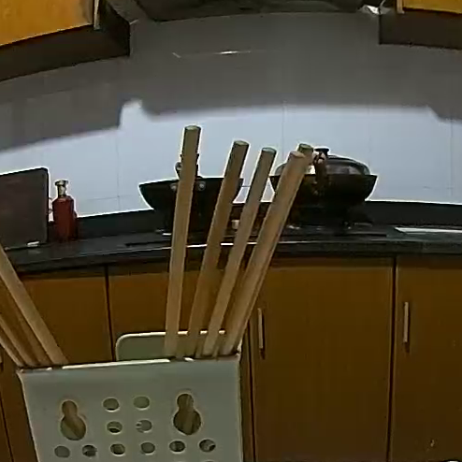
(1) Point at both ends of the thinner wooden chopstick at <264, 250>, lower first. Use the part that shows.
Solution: <226, 355> and <305, 145>
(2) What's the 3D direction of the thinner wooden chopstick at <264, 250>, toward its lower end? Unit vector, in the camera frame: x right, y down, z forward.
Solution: [-0.28, 0.89, 0.37]
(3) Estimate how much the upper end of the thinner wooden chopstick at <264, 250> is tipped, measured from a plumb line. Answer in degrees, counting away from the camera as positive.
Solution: -20
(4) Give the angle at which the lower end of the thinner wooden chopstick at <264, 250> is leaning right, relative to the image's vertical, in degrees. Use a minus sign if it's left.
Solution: -20
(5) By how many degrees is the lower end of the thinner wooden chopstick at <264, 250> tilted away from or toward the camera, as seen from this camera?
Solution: away from the camera by 23°
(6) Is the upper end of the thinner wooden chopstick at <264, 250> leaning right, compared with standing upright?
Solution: yes
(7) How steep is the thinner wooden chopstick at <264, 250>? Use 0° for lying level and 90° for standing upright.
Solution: 63°
